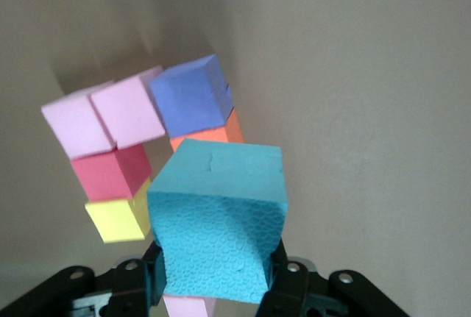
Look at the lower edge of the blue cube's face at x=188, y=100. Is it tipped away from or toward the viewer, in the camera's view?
away from the viewer
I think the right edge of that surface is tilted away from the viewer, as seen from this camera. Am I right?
no
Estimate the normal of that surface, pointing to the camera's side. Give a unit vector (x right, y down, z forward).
x=-0.12, y=0.49, z=-0.86
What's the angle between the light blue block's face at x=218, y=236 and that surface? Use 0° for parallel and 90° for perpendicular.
7 degrees
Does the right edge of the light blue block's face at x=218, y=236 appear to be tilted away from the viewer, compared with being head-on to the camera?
no
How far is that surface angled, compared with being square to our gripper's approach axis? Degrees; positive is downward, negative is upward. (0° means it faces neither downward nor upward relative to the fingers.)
15
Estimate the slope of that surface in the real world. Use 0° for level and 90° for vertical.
6 degrees
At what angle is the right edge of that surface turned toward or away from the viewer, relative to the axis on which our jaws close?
4 degrees toward the viewer
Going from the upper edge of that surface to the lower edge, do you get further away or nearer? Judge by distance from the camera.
further away
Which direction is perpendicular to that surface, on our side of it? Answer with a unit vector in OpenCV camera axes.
x=-0.07, y=0.39, z=-0.92
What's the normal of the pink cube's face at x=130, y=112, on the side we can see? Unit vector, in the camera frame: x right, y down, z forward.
x=-0.12, y=0.51, z=-0.85
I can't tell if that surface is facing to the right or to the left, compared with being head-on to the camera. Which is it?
to the left
